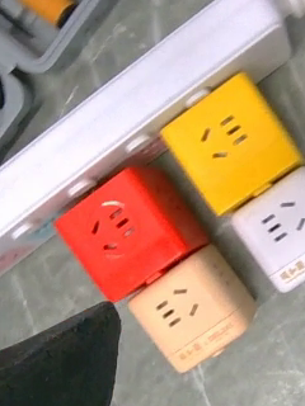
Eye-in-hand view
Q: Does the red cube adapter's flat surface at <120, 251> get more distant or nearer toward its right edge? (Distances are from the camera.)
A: nearer
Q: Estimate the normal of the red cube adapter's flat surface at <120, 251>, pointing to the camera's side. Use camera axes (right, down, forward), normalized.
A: [-0.30, 0.04, -0.95]
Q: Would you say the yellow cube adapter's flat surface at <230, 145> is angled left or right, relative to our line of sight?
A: left
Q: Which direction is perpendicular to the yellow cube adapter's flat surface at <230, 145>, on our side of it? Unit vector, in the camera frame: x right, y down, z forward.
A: [-0.32, 0.04, -0.95]
